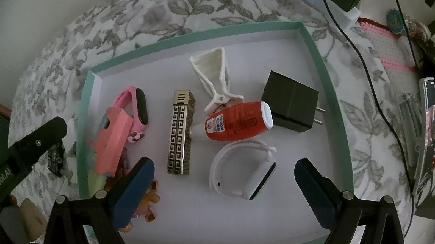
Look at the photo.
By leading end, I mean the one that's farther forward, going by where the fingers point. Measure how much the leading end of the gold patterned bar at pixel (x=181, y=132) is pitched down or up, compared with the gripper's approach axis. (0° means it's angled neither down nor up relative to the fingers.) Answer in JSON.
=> {"direction": "up", "degrees": 57}
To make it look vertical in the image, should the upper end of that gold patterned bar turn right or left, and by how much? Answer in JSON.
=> {"turn": "left", "degrees": 5}
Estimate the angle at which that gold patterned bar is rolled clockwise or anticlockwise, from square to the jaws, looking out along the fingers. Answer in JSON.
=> {"direction": "clockwise", "degrees": 2}
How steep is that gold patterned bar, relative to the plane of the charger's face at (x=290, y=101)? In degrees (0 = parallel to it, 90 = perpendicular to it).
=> 5 deg
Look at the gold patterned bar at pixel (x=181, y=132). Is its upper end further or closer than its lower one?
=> further
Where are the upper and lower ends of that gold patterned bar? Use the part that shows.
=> (x=185, y=89) and (x=178, y=174)
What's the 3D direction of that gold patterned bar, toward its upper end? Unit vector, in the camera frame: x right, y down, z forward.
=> [0.04, -0.97, 0.24]
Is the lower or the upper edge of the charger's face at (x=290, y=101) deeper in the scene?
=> upper
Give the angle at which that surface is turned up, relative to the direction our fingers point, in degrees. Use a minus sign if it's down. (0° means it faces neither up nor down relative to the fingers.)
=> 28
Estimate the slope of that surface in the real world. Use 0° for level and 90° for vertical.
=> 5 deg
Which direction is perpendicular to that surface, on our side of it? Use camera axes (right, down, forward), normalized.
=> [-0.08, -0.16, -0.98]
